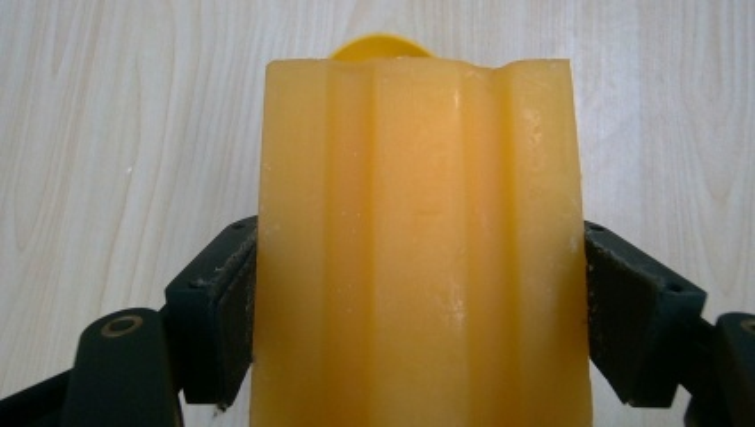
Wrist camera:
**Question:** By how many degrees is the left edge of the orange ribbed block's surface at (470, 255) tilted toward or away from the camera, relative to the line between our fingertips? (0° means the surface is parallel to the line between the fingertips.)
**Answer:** toward by 5 degrees

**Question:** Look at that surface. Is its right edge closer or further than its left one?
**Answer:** further

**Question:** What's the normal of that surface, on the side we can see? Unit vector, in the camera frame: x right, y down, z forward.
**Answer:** [0.09, -0.09, -0.99]

